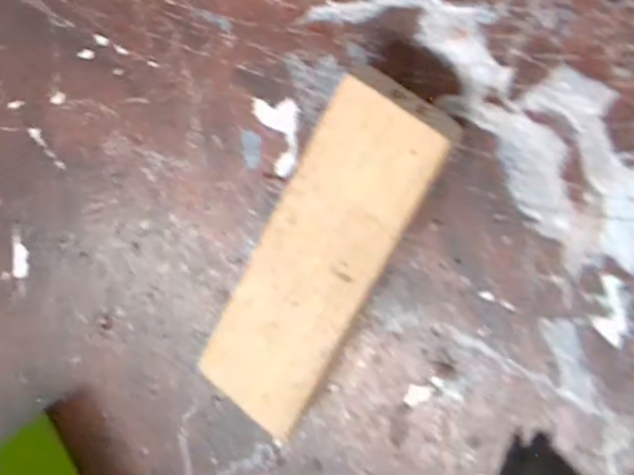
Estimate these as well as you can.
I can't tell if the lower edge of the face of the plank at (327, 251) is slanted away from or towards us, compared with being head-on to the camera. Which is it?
away from us
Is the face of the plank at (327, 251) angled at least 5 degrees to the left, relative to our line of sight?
yep
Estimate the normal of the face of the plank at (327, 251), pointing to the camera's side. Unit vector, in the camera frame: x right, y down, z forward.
x=-0.35, y=0.28, z=-0.89
